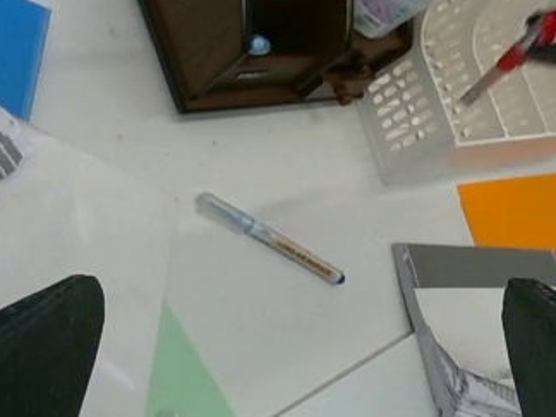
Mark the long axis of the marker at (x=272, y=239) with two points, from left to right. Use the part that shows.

(x=198, y=197) and (x=344, y=281)

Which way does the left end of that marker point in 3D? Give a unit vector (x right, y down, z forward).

[-0.80, -0.48, -0.36]

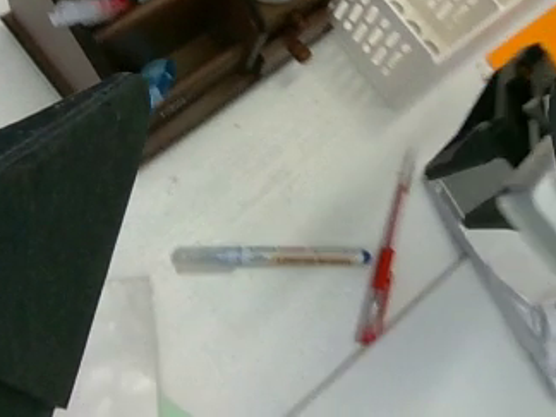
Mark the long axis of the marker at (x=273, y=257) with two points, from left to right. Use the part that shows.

(x=172, y=258) and (x=371, y=255)

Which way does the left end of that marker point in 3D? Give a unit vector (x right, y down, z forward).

[-0.99, -0.02, -0.16]

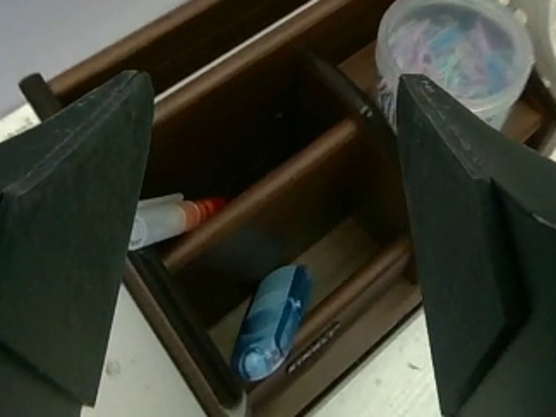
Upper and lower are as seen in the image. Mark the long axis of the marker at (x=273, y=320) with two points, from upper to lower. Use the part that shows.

(x=298, y=263) and (x=248, y=381)

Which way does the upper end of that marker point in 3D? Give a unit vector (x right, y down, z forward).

[0.21, -0.33, 0.92]

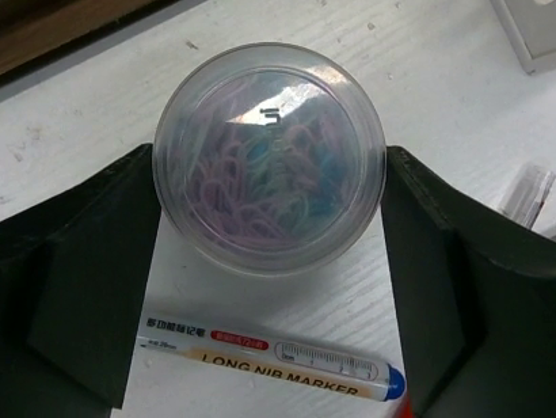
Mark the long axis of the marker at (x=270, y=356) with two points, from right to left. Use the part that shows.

(x=405, y=385) and (x=139, y=327)

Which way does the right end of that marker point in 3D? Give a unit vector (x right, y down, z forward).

[0.96, 0.24, 0.14]

